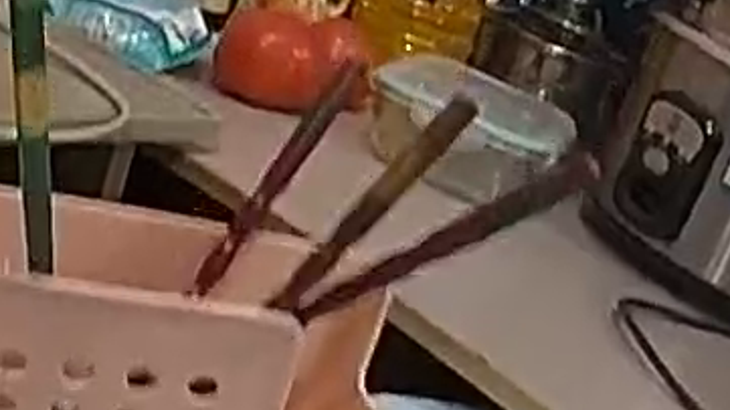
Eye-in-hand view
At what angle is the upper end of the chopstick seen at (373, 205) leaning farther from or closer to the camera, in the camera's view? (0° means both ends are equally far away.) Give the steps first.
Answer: Ends: upper (470, 100); lower (275, 310)
Axis, lower to upper (right, down, forward): x=0.68, y=-0.73, z=-0.08
Result: Closer by 4 degrees
